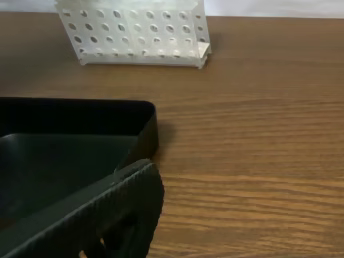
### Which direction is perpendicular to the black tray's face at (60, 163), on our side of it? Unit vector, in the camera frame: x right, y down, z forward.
(-0.23, -0.74, -0.63)

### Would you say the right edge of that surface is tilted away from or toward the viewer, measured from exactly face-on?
Toward.

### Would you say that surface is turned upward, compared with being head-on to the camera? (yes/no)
Yes.

